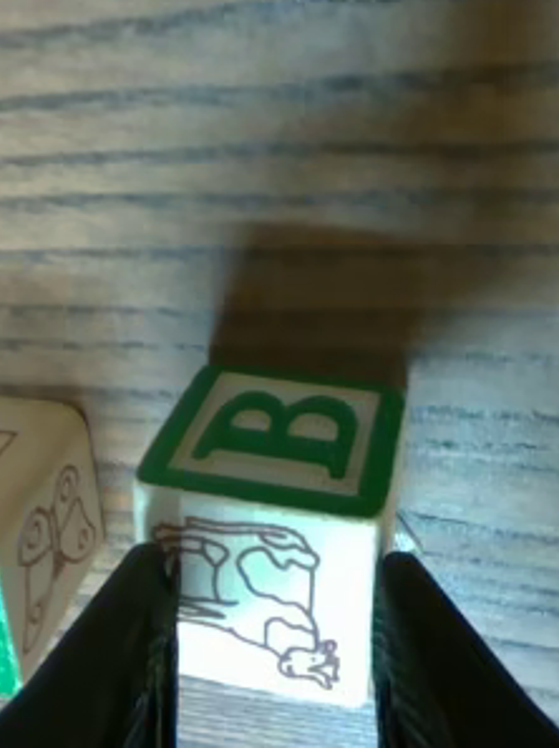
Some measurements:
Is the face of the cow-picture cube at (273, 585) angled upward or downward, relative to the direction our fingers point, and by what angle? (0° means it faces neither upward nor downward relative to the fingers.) 6° upward.
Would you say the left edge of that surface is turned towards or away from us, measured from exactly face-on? Away from us.
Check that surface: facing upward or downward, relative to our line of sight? Downward.
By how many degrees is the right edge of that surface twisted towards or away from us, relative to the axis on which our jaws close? 11° towards us.
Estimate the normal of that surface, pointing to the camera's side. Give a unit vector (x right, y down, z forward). (-0.22, 0.40, -0.89)
